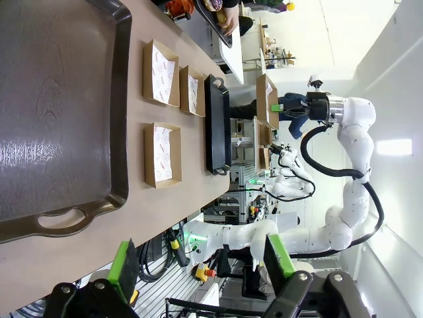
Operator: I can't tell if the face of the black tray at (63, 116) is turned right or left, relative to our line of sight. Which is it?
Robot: Right
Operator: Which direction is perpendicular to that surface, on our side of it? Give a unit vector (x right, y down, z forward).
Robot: (0.94, -0.02, -0.33)
